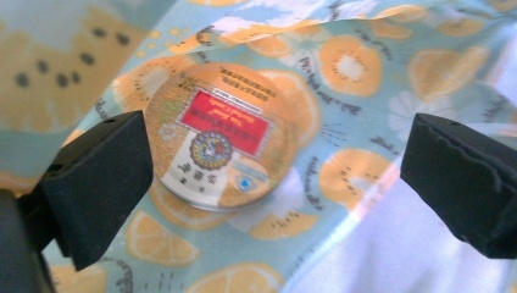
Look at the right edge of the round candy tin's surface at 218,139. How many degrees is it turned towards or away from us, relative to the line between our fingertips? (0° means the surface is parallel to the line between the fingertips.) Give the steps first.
Normal (right, down, forward): [0.17, -0.34, -0.92]
Line between the fingertips: [1.00, 0.00, 0.00]
Result: 10° away
